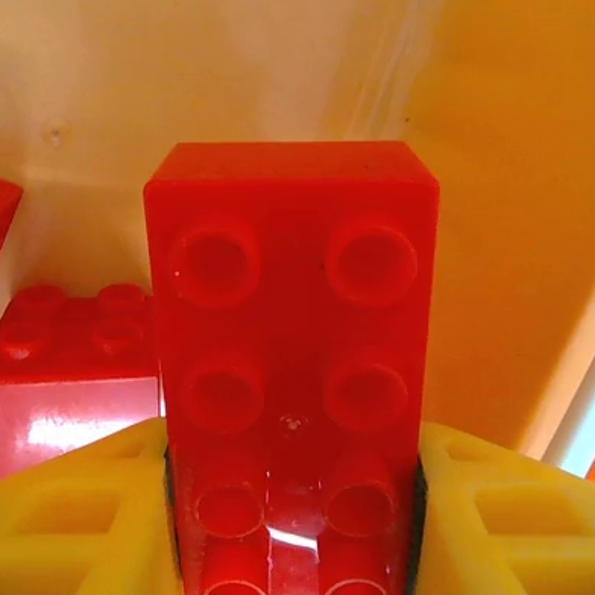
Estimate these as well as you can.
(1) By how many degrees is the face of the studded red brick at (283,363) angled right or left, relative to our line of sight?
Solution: 0°
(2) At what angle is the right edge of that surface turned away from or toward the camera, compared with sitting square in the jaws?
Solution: 2° away from the camera
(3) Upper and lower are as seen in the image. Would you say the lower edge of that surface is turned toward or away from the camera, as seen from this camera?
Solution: Away from the camera
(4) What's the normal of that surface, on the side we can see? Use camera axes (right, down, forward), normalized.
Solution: (0.03, 0.40, -0.92)
